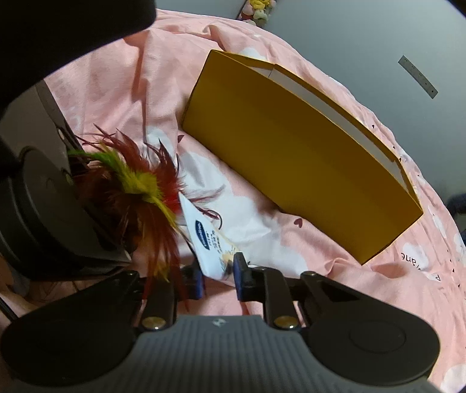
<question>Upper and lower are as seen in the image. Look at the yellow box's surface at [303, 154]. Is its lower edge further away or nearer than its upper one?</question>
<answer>further away</answer>
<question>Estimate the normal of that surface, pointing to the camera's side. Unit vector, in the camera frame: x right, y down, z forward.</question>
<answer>x=-0.49, y=0.39, z=-0.78</answer>
